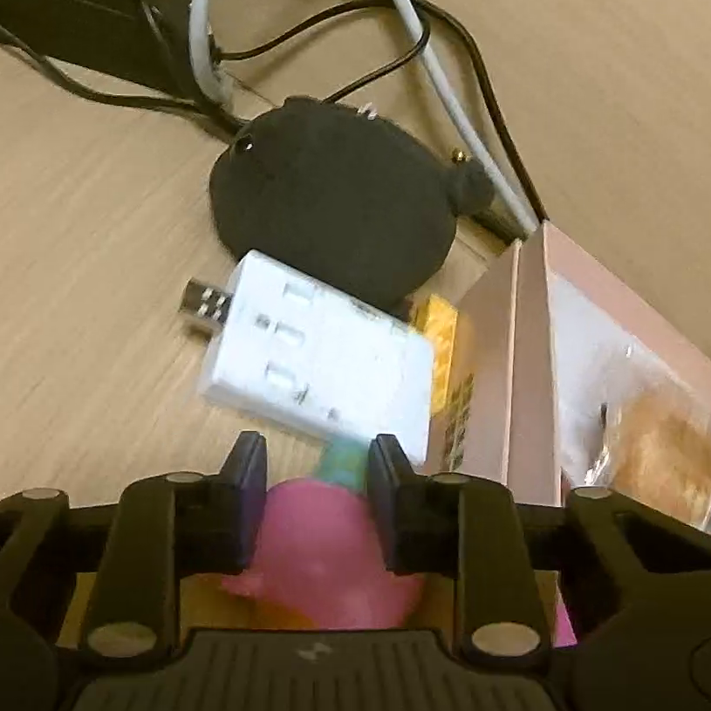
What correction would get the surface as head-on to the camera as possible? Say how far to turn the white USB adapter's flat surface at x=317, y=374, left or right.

Turn it 30° left

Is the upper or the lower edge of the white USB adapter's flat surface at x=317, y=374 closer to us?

Lower

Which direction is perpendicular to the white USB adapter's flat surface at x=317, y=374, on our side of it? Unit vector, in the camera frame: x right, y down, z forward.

x=0.53, y=-0.29, z=-0.80

